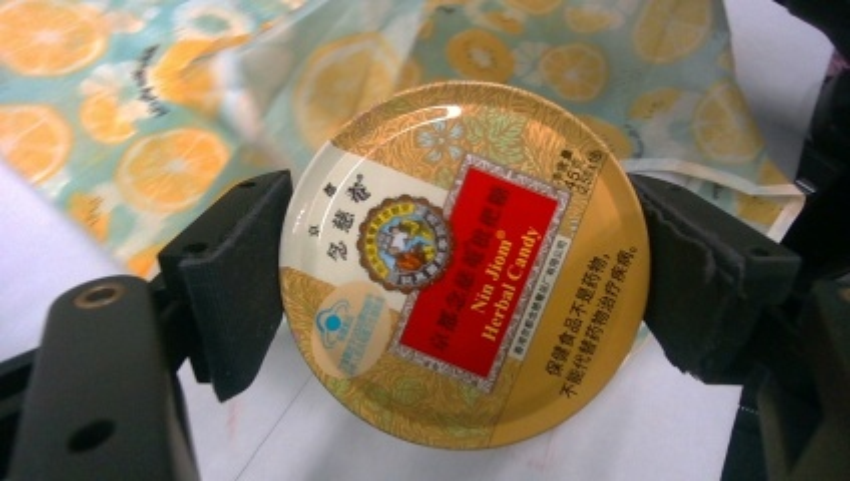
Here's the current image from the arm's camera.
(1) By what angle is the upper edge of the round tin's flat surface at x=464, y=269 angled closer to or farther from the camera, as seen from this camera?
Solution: Closer by 5 deg.
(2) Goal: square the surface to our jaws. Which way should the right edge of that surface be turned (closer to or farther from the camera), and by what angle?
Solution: 0 deg.
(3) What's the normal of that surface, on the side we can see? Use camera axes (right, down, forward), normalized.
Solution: x=0.00, y=0.02, z=-1.00
